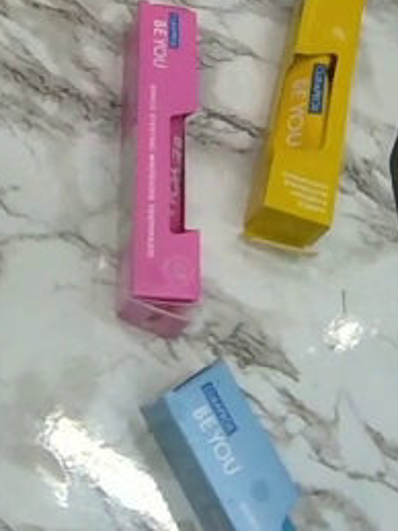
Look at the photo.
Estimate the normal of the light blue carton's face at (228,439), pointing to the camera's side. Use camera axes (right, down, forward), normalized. x=0.30, y=-0.26, z=-0.92
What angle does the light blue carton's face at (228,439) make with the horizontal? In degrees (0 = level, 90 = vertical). 1°
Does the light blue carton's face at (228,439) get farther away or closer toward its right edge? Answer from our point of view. farther away
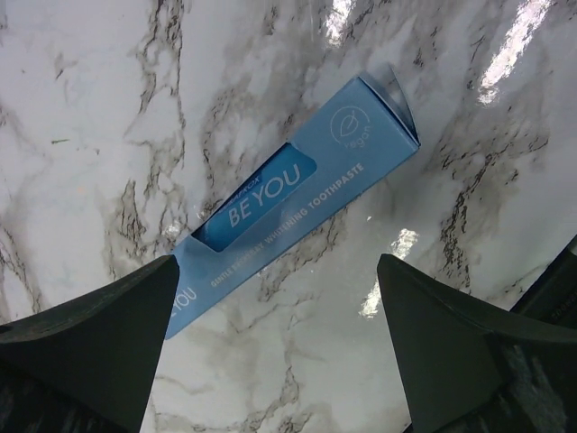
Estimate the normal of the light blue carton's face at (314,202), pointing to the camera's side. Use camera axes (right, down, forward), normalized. x=-0.28, y=0.36, z=-0.89
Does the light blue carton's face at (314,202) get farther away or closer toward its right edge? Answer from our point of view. closer
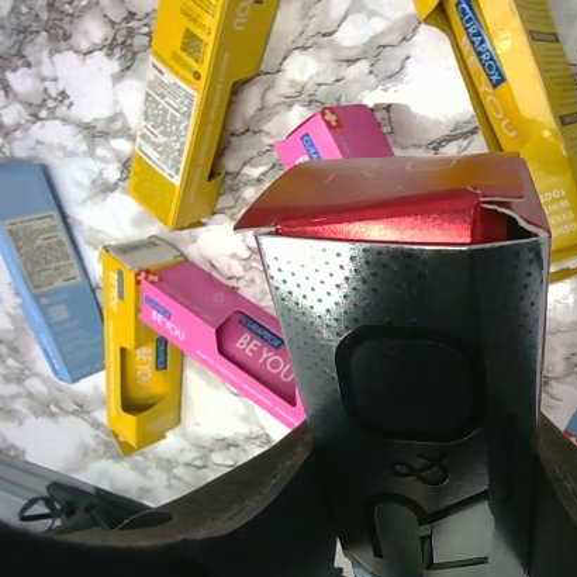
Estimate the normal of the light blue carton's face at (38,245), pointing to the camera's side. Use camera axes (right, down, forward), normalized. x=0.59, y=0.10, z=-0.80
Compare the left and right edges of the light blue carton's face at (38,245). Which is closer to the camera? the left edge
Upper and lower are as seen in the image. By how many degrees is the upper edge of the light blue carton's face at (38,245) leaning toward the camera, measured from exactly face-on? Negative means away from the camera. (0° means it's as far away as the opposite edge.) 3
